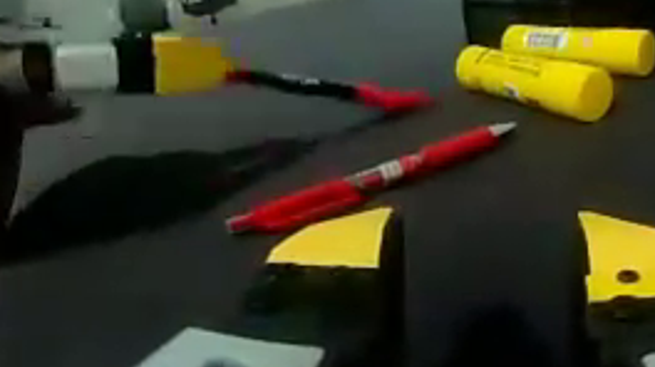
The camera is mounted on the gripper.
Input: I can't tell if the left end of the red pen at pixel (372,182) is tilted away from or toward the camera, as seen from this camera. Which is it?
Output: toward the camera
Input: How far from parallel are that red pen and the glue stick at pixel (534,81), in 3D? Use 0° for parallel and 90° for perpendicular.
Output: 85 deg
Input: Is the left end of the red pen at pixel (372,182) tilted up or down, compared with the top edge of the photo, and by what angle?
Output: 21 deg down
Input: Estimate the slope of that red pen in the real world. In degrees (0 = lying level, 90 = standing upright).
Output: 0 deg
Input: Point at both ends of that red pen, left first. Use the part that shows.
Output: (228,231) and (514,124)
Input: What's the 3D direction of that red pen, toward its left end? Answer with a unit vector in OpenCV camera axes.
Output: (-0.92, 0.35, -0.16)
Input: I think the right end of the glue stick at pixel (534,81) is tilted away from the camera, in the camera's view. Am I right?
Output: no
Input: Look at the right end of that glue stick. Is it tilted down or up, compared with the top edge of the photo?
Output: down
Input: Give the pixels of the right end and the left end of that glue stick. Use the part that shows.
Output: (612,99) and (456,61)
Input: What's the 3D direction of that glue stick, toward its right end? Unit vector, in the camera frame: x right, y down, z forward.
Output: (0.37, 0.35, -0.86)
